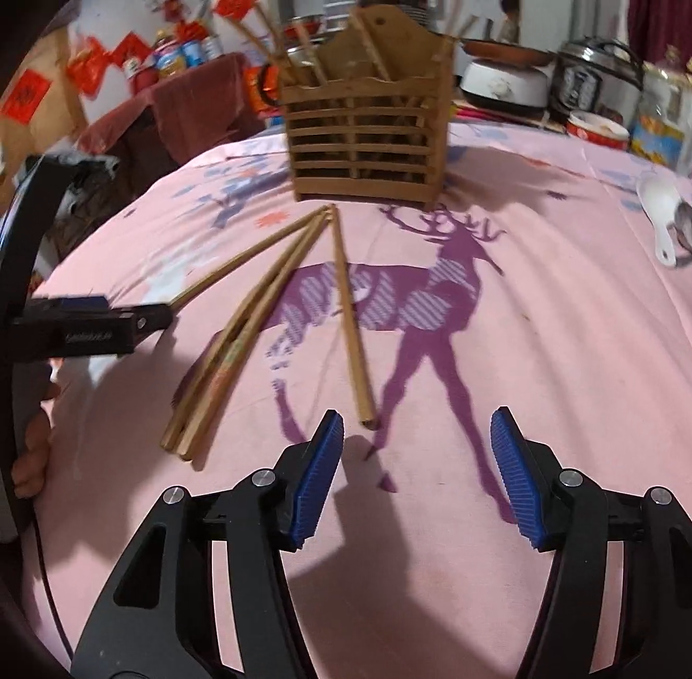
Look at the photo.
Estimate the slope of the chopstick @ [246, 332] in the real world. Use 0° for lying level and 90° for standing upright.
1°
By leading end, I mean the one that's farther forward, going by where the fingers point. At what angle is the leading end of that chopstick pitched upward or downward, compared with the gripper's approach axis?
Up by 33°
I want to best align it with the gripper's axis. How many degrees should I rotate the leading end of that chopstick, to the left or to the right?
Turn it left by 9°
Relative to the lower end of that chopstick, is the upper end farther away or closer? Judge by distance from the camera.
Farther away
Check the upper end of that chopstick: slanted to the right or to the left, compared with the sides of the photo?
Right
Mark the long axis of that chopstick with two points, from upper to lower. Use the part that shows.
[326, 213] and [185, 460]
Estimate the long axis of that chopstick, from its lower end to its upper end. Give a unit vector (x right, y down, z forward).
(0.27, -0.75, 0.60)
